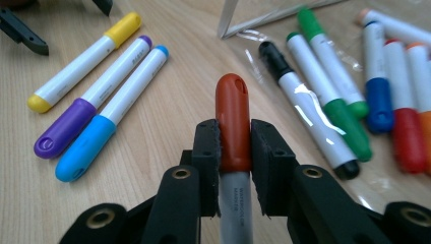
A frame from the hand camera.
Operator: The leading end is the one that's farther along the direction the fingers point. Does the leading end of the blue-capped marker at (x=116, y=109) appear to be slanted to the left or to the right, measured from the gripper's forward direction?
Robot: Right.
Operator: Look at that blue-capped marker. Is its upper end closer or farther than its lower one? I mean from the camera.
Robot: Farther.
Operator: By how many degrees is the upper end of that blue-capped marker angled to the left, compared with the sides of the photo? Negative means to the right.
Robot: -39
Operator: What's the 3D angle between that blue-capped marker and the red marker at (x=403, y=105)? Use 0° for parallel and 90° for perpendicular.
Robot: 3°.
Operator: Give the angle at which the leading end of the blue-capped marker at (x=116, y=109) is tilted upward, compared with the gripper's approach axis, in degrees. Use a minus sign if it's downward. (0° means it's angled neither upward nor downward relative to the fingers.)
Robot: 38
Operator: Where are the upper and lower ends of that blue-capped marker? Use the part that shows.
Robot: (x=165, y=47) and (x=59, y=179)
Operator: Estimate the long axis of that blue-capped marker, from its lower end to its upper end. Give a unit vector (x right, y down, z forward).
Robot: [0.36, -0.77, 0.53]
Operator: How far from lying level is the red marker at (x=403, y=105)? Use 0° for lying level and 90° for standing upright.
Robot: 1°.
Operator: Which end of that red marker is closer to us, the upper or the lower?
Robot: Lower.
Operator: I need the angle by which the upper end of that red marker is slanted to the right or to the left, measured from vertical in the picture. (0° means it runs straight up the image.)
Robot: Left by 9°.
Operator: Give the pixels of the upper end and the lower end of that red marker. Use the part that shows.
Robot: (x=393, y=39) and (x=413, y=172)
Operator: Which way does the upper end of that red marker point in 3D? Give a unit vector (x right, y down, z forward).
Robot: [0.32, -0.79, 0.51]
